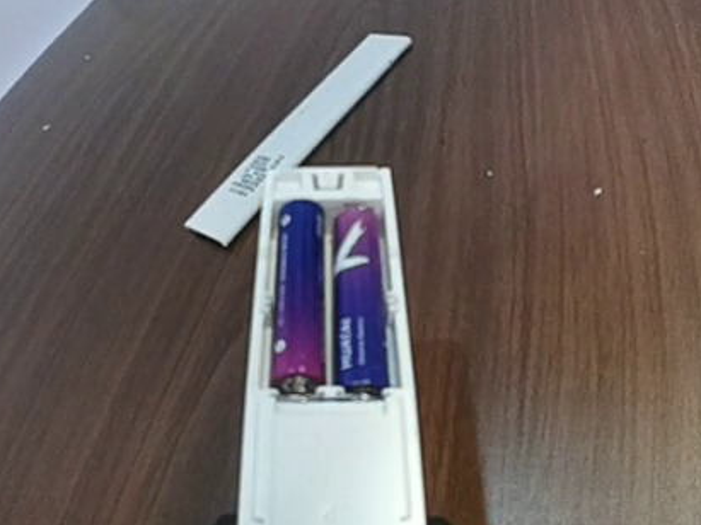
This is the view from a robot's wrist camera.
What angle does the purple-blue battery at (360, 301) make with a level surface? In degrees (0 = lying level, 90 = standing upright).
0 degrees
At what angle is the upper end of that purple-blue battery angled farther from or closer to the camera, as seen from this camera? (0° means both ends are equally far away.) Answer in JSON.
{"direction": "farther", "degrees": 37}
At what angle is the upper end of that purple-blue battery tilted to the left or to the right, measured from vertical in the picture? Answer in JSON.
{"direction": "left", "degrees": 2}
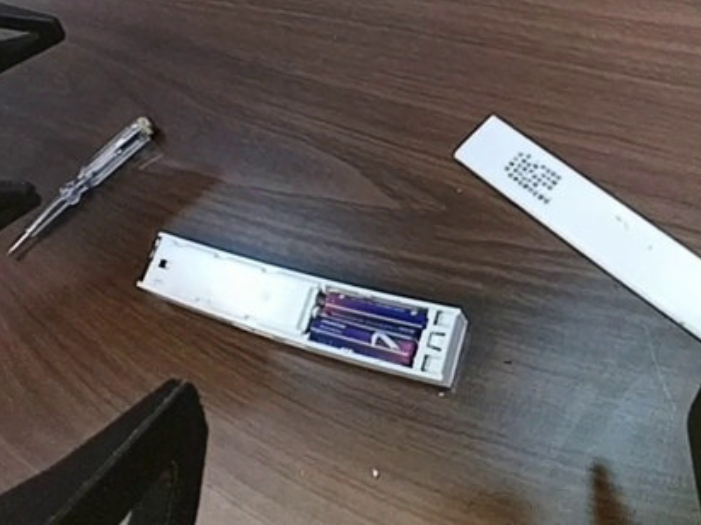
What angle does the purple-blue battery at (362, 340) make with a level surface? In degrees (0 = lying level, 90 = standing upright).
0 degrees
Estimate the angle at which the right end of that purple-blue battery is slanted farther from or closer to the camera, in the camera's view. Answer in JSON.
{"direction": "closer", "degrees": 20}
